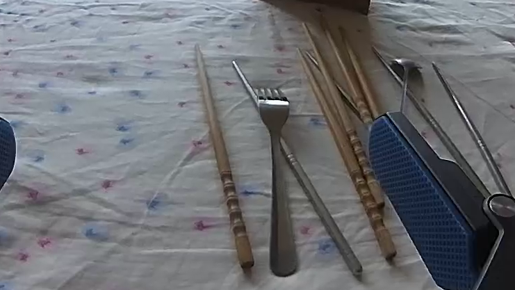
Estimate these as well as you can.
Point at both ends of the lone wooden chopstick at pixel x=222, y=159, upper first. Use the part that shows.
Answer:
x=195, y=46 and x=249, y=271
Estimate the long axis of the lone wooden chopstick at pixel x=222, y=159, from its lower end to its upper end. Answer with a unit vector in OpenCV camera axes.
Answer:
(-0.24, -0.69, 0.68)
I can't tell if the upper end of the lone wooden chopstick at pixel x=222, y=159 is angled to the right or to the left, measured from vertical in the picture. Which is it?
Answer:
To the left
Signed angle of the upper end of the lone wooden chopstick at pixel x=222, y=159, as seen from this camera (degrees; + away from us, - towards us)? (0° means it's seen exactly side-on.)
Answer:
46
